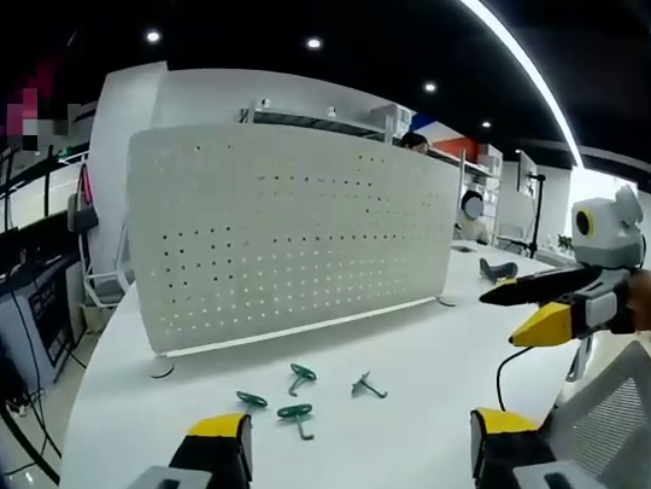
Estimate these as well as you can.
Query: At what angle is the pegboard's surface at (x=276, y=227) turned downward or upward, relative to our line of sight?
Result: 7 degrees down
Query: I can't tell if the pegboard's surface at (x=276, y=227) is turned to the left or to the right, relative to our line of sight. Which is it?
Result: right
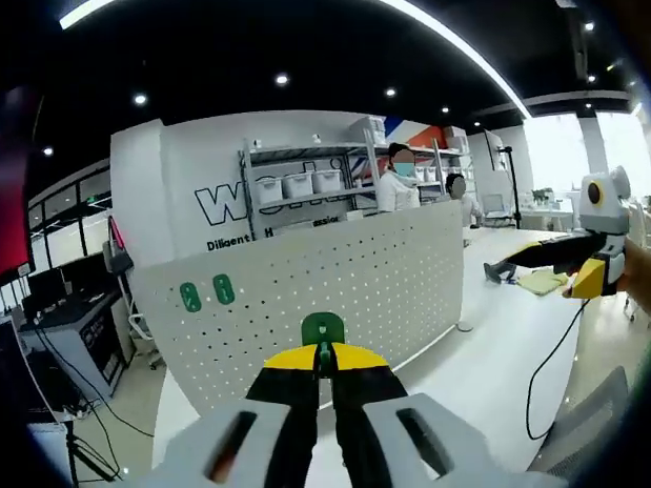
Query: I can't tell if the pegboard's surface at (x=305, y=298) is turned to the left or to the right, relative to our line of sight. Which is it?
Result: right
